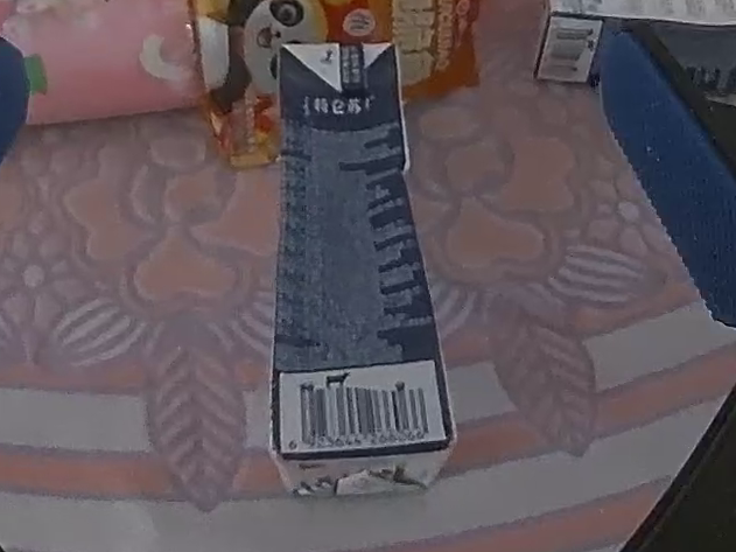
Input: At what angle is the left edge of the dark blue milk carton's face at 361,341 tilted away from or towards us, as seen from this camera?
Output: 1° towards
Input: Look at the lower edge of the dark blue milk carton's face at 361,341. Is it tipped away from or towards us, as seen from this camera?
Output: towards
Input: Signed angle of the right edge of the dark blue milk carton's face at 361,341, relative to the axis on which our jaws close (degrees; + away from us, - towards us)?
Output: -3
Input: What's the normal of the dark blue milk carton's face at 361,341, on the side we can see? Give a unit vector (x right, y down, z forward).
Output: [0.01, -0.51, -0.86]
